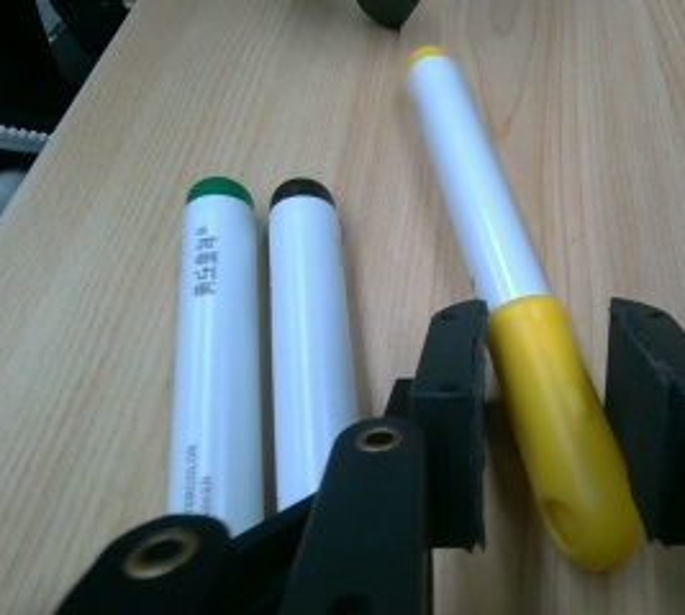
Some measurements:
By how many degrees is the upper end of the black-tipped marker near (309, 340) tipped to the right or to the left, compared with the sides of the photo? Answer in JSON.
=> {"direction": "left", "degrees": 1}
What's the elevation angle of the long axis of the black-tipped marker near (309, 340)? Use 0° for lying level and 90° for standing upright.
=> 0°
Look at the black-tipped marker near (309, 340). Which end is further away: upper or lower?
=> Upper
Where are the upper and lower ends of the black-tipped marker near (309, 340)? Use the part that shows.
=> (306, 180) and (314, 505)
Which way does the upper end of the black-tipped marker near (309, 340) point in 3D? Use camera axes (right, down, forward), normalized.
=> [-0.05, -0.83, 0.55]
